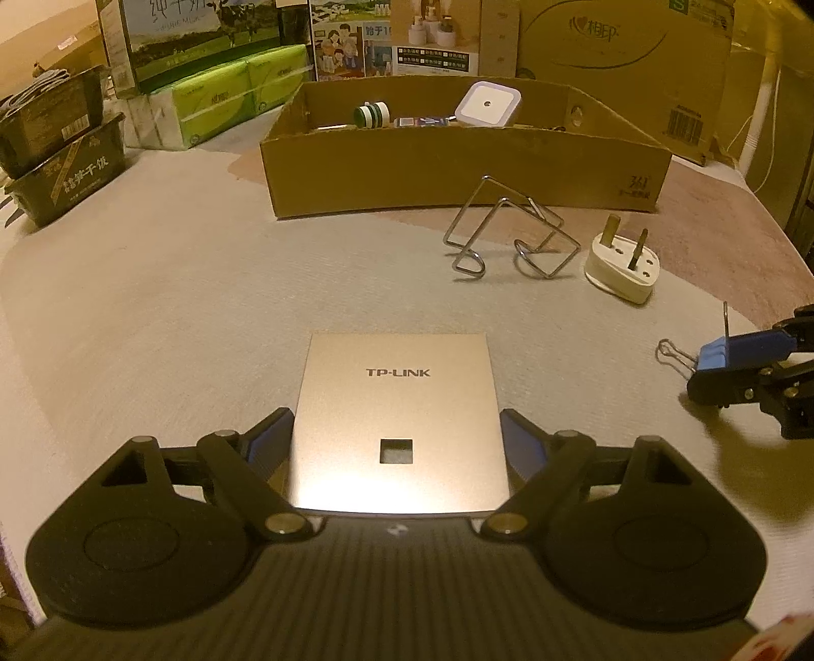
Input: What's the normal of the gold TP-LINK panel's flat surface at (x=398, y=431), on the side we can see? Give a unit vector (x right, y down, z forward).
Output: x=0.00, y=-0.64, z=-0.77
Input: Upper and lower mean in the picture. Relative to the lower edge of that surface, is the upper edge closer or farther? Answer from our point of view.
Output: farther
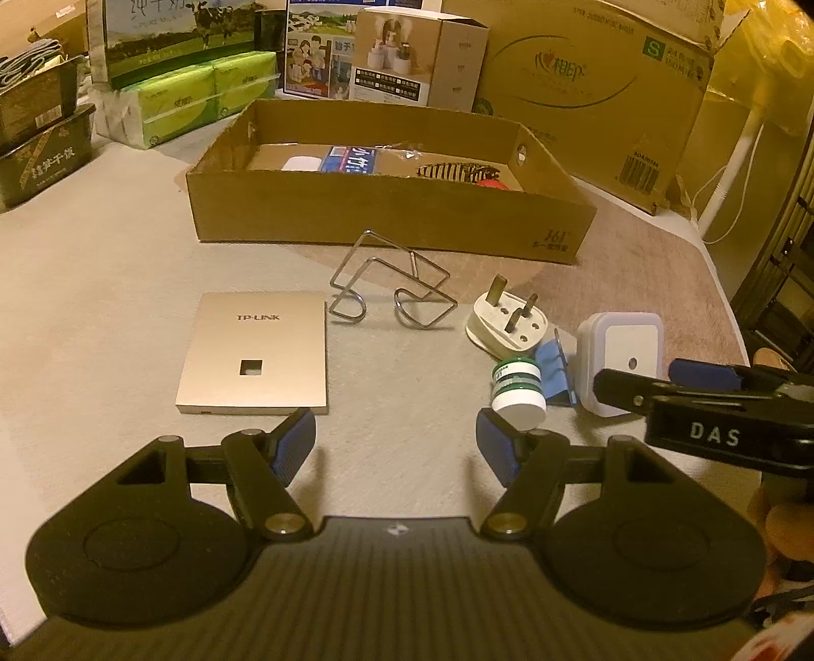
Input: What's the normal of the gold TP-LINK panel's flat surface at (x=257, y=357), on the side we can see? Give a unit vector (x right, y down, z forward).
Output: x=0.15, y=-0.64, z=-0.75
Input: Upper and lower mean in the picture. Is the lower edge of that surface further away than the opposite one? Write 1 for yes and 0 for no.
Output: 0
